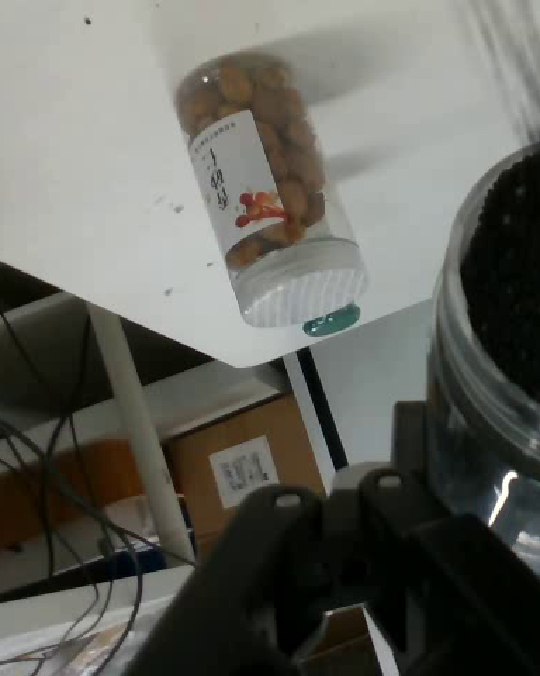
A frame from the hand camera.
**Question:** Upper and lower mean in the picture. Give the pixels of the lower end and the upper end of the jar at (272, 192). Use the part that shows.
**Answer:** (311, 319) and (230, 55)

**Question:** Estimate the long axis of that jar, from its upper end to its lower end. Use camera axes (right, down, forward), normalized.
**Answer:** (0.26, 0.92, -0.28)

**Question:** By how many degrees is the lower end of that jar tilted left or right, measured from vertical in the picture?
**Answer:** Right by 17°

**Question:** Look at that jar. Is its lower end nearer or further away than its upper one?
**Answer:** Nearer

